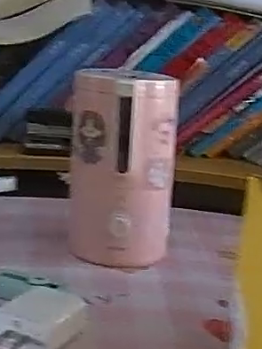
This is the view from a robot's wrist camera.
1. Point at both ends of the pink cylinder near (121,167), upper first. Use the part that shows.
(125,69) and (115,267)
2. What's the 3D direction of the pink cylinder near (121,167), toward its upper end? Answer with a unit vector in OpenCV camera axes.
[0.07, -0.96, -0.25]
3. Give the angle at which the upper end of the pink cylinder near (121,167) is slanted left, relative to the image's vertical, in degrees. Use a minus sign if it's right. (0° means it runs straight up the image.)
-3
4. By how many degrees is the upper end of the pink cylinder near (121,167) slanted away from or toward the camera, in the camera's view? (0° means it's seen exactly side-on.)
toward by 15 degrees
